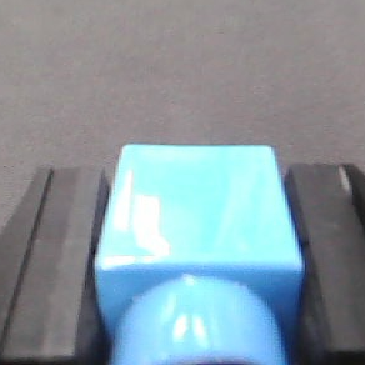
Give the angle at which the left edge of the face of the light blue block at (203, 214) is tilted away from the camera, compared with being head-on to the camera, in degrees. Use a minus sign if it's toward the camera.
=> -1
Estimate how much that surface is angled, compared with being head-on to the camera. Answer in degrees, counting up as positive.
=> 43
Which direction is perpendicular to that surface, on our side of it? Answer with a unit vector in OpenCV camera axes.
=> x=-0.01, y=-0.72, z=-0.69
